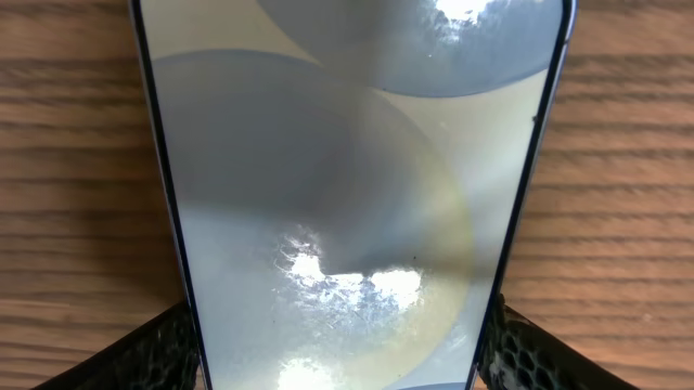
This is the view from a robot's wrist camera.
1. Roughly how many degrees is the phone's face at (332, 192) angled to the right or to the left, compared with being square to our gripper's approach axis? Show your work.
Normal (right, down, forward): (0.03, 0.38, -0.93)
Fingers: (0.01, -0.44, 0.90)
Result: Right by 2 deg
